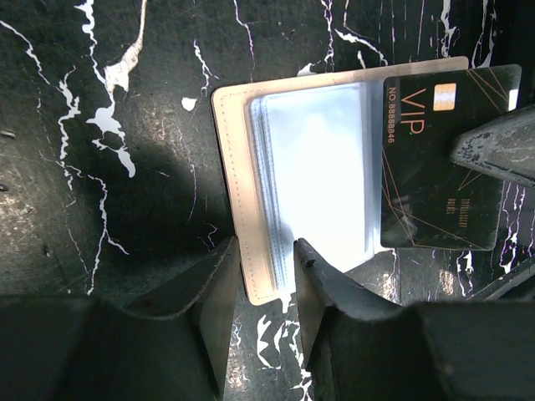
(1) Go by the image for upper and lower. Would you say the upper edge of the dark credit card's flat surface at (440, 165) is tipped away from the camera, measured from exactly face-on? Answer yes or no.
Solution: no
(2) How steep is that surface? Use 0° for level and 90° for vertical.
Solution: 41°
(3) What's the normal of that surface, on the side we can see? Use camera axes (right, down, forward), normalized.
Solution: x=-0.24, y=0.31, z=-0.92
